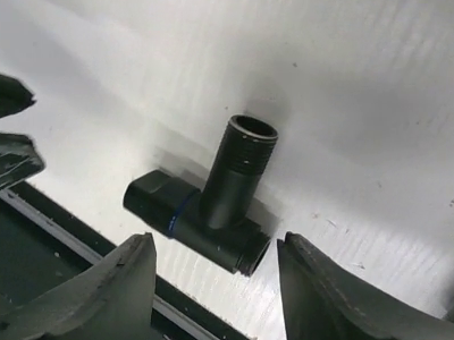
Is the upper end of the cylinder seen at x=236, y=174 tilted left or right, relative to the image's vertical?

Right.

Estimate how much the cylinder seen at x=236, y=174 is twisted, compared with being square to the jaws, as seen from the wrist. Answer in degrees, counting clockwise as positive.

18

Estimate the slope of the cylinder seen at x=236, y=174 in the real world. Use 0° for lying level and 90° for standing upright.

2°.

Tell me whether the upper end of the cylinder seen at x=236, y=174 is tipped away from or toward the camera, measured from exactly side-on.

Toward the camera.

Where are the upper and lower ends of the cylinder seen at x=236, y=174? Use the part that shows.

x=255, y=118 and x=216, y=230

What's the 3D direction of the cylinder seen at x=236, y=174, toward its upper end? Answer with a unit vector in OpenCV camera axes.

x=0.29, y=-0.87, z=-0.41

